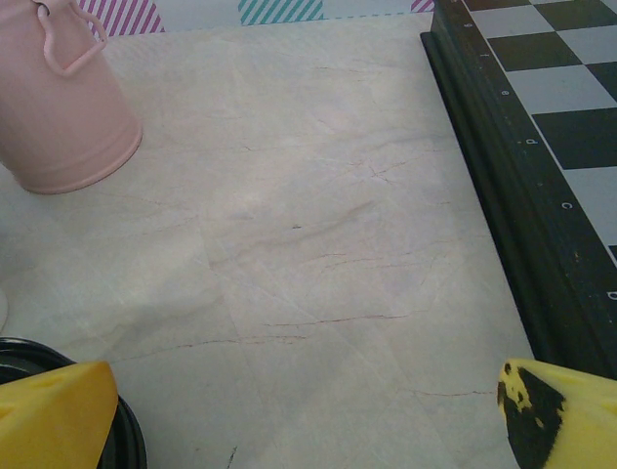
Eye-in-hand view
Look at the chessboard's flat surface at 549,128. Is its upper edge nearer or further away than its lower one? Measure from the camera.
Further away
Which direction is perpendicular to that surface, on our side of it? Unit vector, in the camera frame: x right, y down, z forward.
x=-0.11, y=-0.62, z=-0.78
